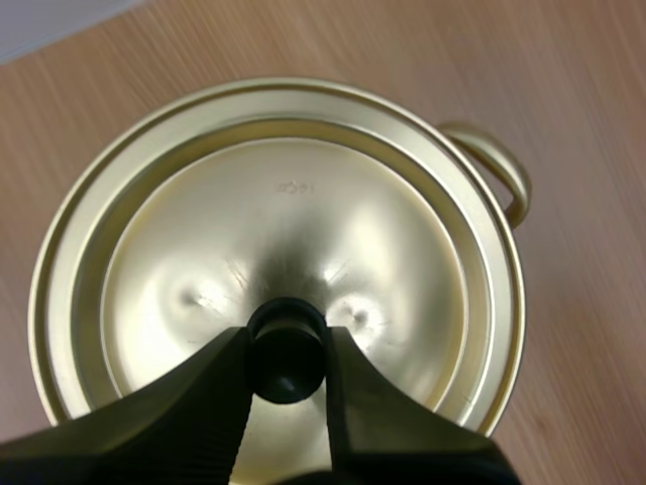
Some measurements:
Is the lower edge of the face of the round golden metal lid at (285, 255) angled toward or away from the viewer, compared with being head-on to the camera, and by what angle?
5° away.
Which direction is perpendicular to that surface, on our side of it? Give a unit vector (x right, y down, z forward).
[0.03, 0.06, -1.00]
